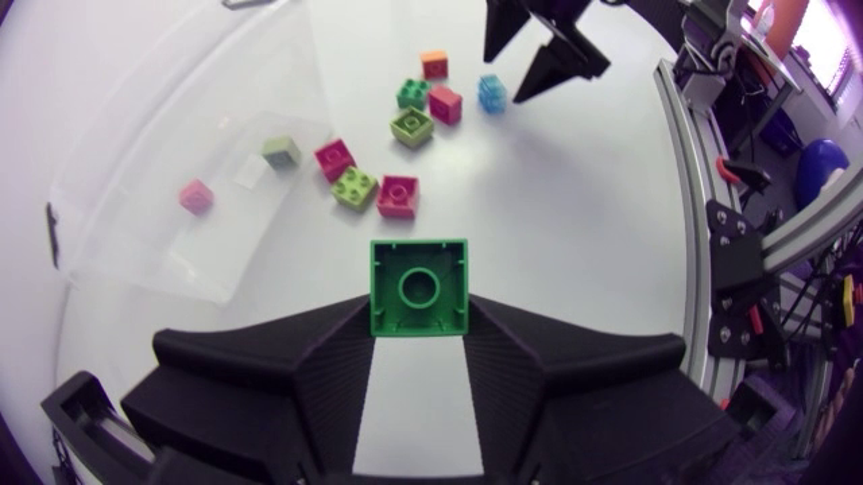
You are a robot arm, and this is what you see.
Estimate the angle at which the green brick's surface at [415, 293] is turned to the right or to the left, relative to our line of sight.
0 deg
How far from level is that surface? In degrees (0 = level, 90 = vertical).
13 deg
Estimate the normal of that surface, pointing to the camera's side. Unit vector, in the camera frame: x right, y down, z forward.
[0.05, -0.16, -0.99]
